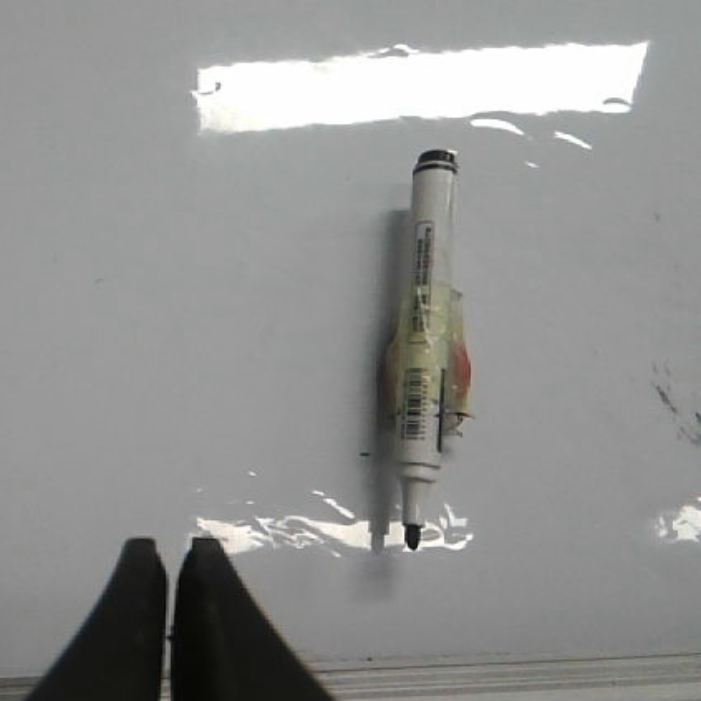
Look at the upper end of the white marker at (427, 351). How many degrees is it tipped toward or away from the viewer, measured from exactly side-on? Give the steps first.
Ends: upper (438, 151); lower (416, 548)
Axis, lower to upper (right, down, forward): [0.07, -0.97, 0.24]
Result: Away by 15 degrees
